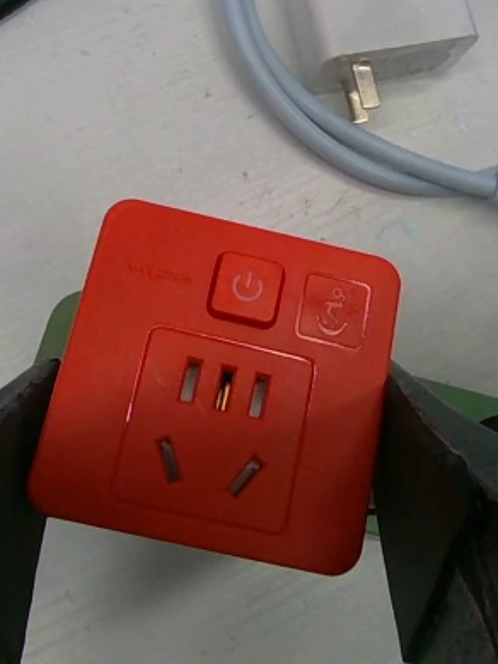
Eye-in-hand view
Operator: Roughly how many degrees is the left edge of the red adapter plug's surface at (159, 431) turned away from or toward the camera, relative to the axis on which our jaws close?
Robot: 5° toward
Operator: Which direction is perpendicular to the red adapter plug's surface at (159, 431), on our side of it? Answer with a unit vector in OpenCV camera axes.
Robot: (0.09, -0.16, -0.98)
